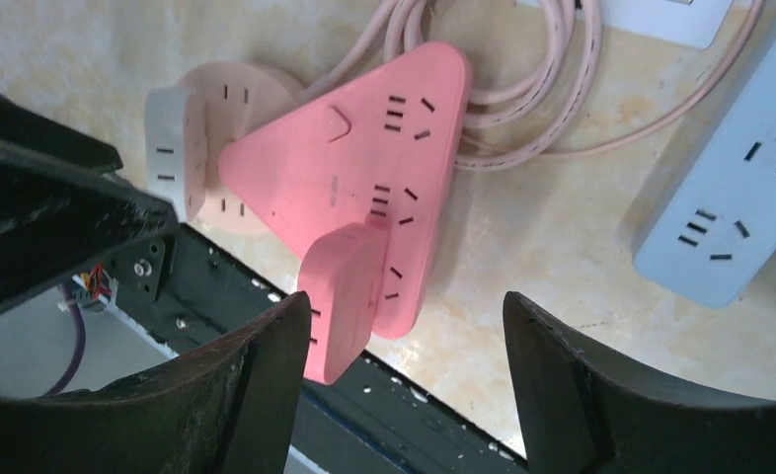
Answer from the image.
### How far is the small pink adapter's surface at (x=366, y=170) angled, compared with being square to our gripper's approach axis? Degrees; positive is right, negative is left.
-11

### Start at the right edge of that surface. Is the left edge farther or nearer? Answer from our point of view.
farther

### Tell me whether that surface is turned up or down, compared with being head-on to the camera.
down

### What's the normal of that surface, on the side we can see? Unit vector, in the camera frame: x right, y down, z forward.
[-0.22, 0.30, -0.93]

